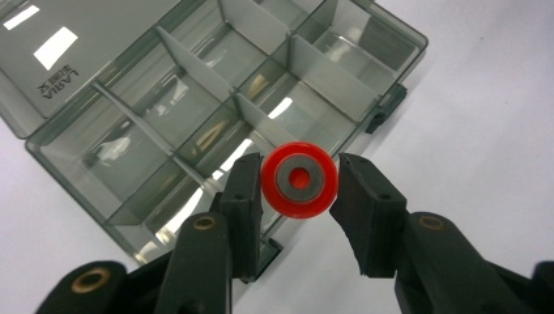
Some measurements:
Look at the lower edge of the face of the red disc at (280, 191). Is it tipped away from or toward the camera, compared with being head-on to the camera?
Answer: Away.
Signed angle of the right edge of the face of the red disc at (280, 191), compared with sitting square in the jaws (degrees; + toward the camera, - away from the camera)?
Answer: 4
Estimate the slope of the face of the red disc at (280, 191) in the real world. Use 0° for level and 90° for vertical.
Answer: 20 degrees.
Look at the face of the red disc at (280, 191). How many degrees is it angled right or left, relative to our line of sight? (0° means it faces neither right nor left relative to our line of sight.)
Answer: Left by 4 degrees.
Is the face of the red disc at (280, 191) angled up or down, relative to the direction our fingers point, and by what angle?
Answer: Up by 10 degrees.
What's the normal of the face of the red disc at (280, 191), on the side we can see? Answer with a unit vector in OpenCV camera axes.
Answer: x=-0.08, y=0.13, z=-0.99
